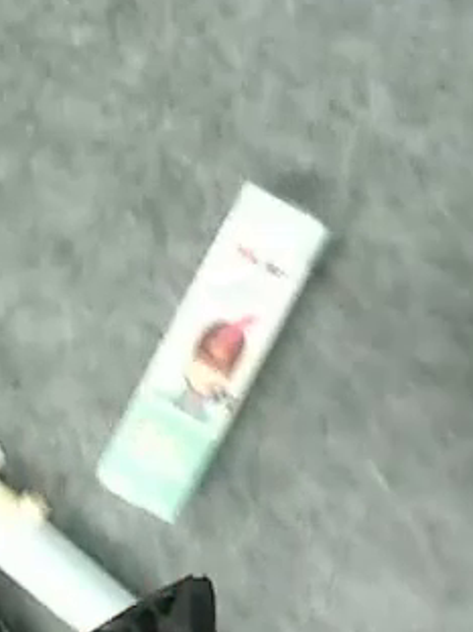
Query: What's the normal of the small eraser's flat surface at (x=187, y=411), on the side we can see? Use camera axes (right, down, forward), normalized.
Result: (-0.02, 0.03, -1.00)
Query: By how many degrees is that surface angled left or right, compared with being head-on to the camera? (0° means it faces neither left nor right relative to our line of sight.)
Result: left by 4 degrees
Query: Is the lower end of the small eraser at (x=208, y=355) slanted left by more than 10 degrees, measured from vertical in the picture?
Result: yep
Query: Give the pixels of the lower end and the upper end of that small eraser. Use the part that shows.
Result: (x=135, y=505) and (x=283, y=201)
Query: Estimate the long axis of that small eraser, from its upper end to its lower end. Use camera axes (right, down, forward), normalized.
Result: (-0.45, 0.89, -0.03)
